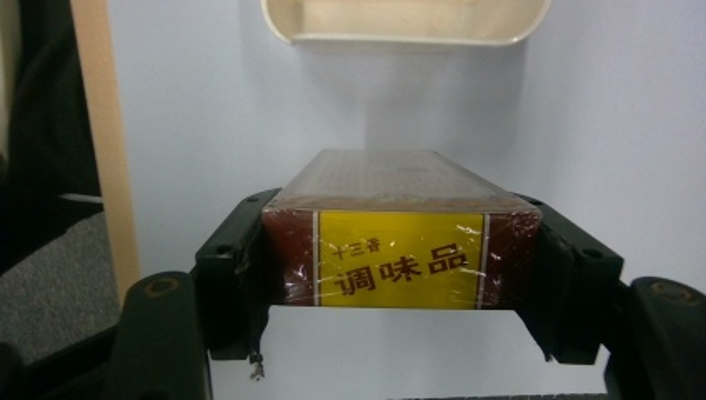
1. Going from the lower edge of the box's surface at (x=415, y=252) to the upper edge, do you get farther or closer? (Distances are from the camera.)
closer
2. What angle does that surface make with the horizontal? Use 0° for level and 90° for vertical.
2 degrees
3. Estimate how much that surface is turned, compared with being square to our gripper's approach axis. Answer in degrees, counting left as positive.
1
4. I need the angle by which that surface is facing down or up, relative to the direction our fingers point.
3 degrees up
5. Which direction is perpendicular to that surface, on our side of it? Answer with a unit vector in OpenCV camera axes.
(0.00, 0.26, -0.97)
